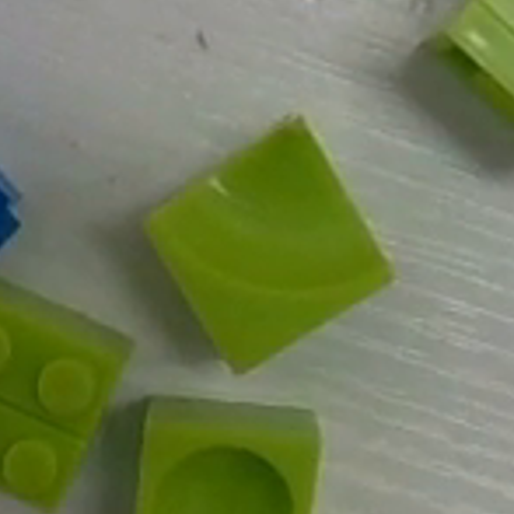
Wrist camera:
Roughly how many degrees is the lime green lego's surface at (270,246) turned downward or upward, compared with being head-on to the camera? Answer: 13 degrees up.
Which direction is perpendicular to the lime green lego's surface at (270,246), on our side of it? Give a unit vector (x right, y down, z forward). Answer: x=0.06, y=-0.22, z=-0.97
